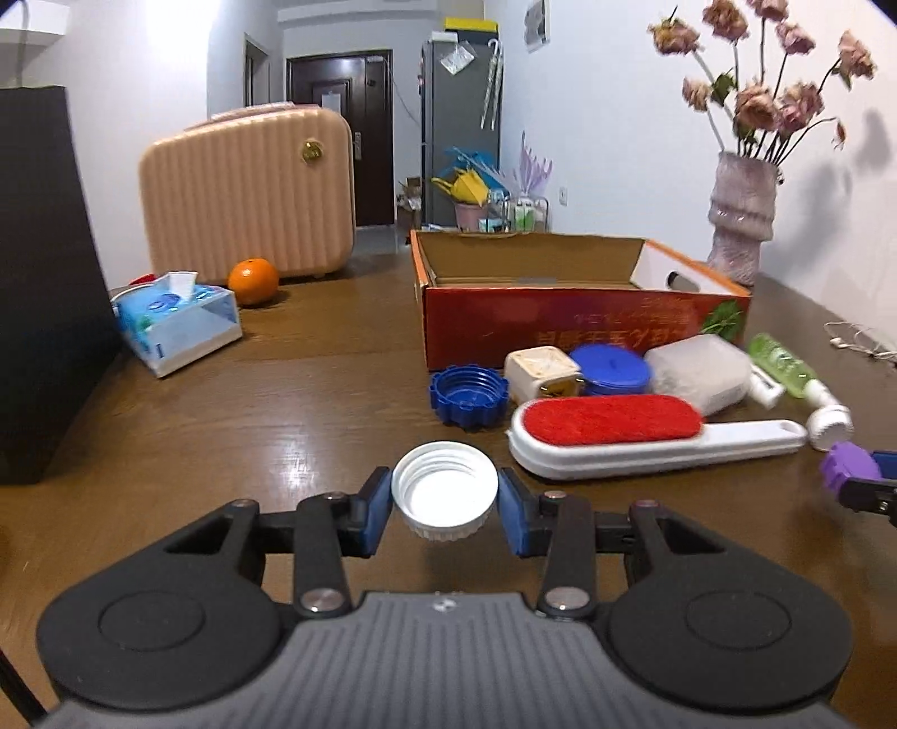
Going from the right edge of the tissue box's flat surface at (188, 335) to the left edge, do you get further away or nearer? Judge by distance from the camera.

Nearer.

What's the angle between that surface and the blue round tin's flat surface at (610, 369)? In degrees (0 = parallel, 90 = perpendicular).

85 degrees.

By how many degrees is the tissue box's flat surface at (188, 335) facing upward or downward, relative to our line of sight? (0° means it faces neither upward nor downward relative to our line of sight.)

Down by 9 degrees.

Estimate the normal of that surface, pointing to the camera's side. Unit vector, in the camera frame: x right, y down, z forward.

(0.84, 0.20, -0.50)

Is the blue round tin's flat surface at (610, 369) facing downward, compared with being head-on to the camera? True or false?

False.

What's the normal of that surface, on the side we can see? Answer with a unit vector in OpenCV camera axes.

(0.00, -0.86, -0.50)

